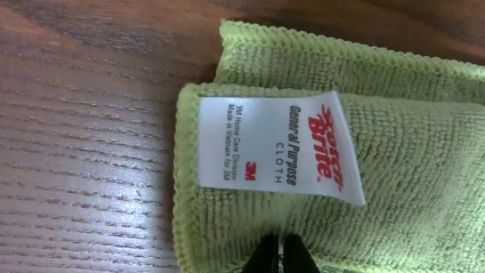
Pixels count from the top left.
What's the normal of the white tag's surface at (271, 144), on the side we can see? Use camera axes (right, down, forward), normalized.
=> (-0.05, 0.02, -1.00)
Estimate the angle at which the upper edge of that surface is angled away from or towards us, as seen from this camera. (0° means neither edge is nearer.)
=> Towards by 3 degrees.
